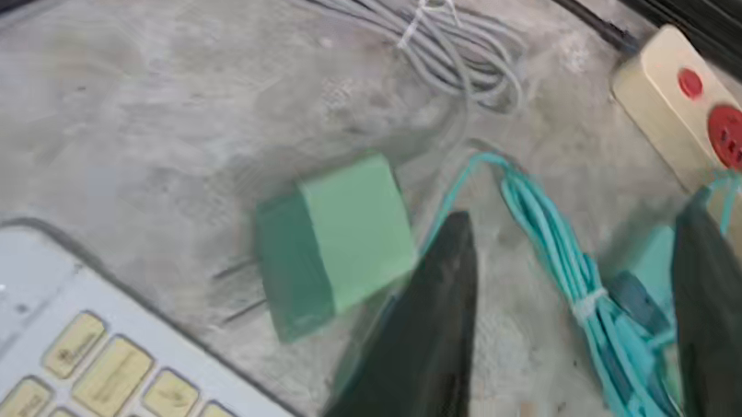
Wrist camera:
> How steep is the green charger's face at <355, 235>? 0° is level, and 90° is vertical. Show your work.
Normal (right, down, forward): [0.27, -0.23, -0.94]
Up: [0.30, -0.25, -0.92]
Result: 2°
